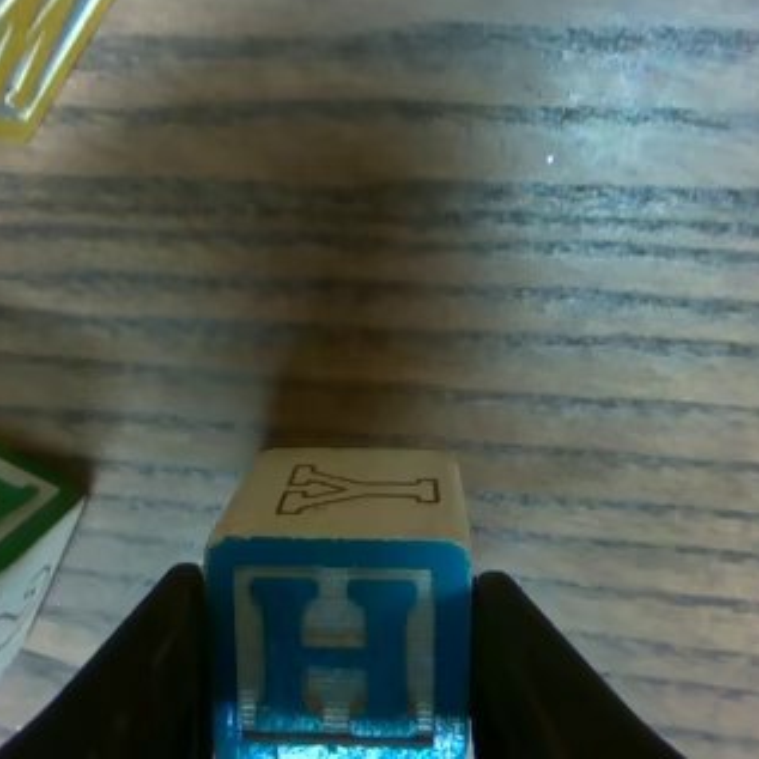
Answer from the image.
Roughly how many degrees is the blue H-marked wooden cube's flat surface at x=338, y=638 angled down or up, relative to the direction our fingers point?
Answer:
22° up.
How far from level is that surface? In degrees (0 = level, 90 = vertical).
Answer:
7°.
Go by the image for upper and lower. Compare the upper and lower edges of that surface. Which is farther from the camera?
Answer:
The lower edge.
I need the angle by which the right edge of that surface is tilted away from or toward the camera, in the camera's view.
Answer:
3° toward the camera.
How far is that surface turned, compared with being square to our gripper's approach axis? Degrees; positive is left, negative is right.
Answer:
1
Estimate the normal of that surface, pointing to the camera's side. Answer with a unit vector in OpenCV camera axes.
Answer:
[0.00, 0.11, -0.99]
